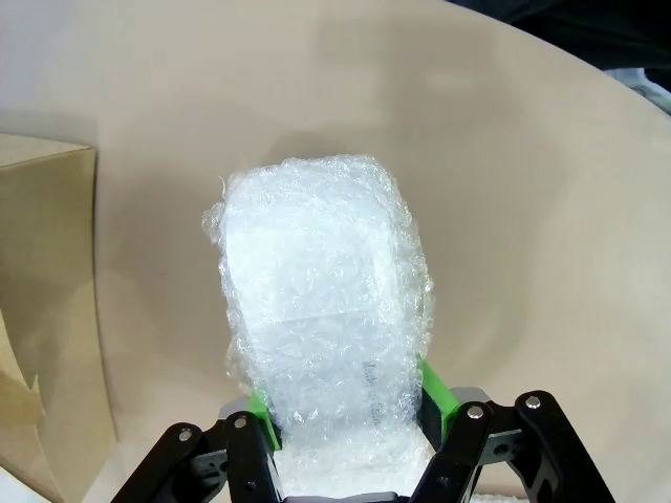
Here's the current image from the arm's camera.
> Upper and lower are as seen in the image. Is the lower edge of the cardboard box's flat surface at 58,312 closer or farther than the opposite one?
Farther
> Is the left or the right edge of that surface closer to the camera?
Left
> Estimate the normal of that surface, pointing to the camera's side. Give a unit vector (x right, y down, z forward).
[0.97, 0.23, 0.03]
